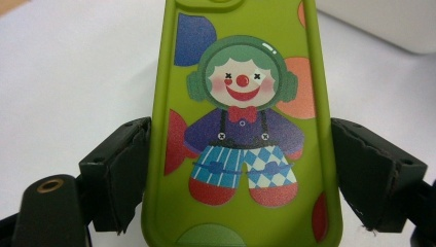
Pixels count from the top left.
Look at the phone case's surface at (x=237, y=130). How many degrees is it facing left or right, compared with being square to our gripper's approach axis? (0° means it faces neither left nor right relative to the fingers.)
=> 0°
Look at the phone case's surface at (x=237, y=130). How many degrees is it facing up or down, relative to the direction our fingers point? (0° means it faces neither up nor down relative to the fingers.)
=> up by 35°
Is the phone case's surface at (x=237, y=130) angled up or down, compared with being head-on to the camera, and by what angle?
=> up by 15°
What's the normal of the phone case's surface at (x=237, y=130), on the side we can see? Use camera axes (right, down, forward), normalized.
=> [0.00, -0.28, -0.96]
